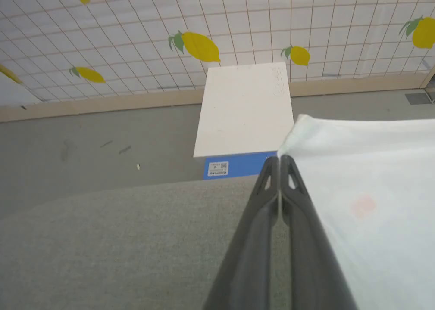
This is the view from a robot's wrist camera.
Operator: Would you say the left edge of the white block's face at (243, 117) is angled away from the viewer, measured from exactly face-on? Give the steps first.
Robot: Normal (right, down, forward): (-0.27, -0.49, -0.83)
Result: Yes
